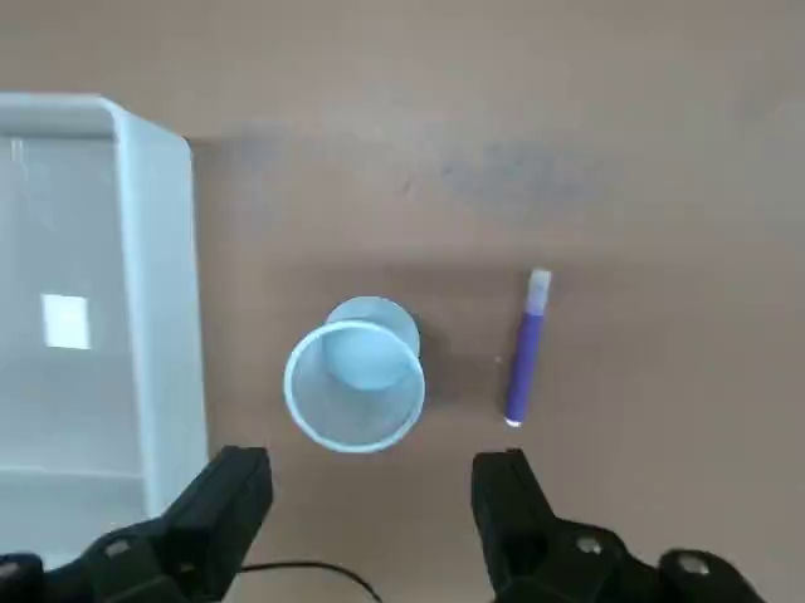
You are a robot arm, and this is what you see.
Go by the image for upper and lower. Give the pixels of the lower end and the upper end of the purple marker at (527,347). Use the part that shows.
(511,426) and (543,270)

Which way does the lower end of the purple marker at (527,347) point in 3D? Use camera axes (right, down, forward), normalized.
[-0.14, 0.97, 0.18]

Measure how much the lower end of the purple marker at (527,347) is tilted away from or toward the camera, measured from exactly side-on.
Away by 14 degrees.

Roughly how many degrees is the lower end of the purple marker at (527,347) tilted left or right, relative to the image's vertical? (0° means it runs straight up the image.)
Left by 12 degrees.

